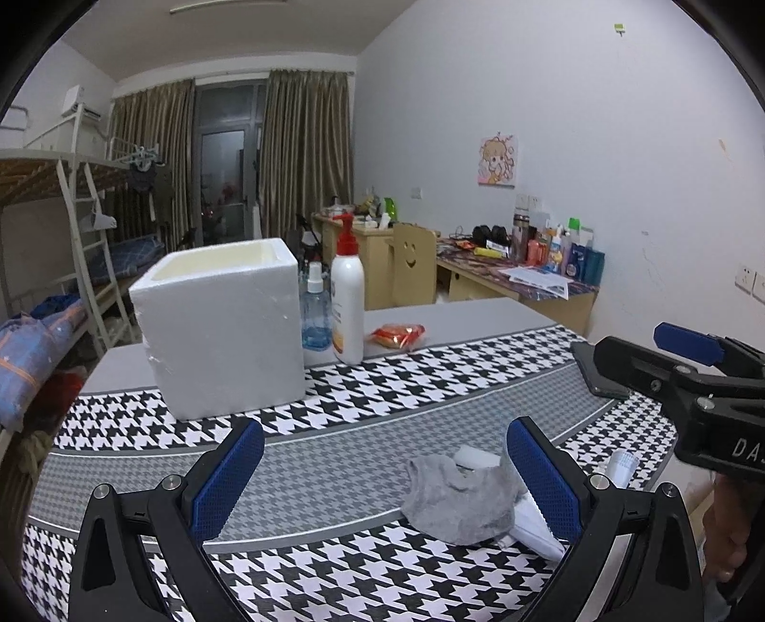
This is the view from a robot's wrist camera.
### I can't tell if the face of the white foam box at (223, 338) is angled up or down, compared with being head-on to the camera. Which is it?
Down

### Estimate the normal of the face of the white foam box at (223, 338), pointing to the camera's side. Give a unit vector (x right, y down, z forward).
(0.42, 0.37, -0.83)

